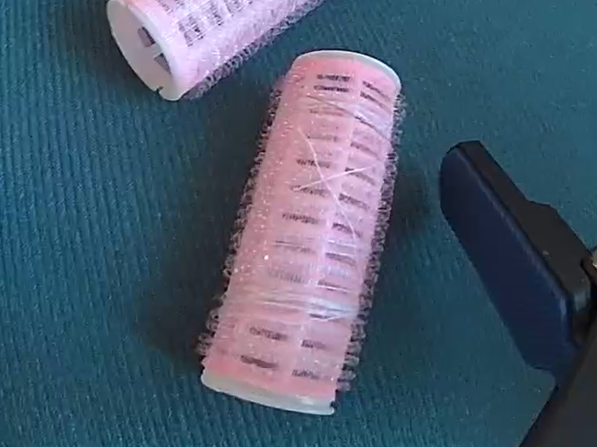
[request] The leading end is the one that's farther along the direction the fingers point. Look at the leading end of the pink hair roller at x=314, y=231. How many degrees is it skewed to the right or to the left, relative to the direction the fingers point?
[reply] 19° to the right
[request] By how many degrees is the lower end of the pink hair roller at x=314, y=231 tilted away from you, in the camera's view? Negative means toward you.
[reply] -16
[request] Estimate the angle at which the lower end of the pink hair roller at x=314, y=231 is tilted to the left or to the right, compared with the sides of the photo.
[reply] 13° to the left
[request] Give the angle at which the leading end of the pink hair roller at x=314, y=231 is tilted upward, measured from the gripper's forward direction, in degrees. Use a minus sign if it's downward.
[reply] 37
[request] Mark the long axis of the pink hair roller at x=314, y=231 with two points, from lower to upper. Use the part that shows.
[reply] x=268, y=406 and x=348, y=51
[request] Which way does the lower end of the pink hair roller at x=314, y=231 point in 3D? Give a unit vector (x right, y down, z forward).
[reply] x=-0.20, y=0.95, z=-0.25
